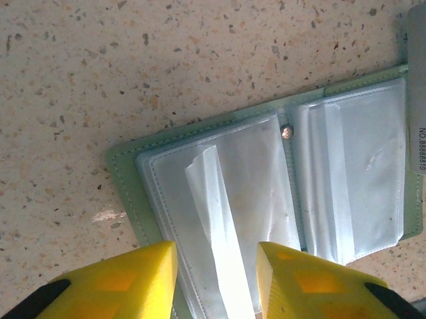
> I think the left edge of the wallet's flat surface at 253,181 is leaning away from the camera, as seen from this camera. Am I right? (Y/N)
N
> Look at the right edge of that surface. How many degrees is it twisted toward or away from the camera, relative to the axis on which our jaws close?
12° away.
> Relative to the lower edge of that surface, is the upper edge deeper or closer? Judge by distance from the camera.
Closer.
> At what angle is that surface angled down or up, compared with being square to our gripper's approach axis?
15° up.
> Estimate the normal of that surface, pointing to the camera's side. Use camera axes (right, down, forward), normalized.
[0.19, 0.20, -0.96]
